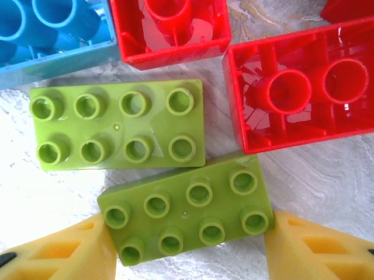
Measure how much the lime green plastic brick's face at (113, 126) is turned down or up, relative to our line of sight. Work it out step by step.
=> Normal (right, down, forward): [-0.06, 0.19, -0.98]
Result: Down by 8 deg.
